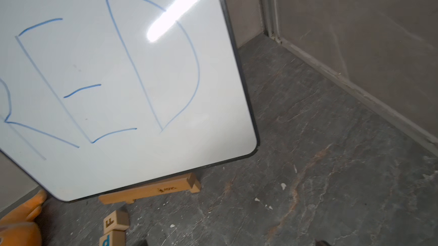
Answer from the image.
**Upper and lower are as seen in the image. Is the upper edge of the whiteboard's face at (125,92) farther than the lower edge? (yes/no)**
no

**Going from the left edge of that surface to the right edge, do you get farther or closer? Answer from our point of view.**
closer

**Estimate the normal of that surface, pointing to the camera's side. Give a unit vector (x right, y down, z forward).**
x=-0.13, y=0.40, z=-0.91

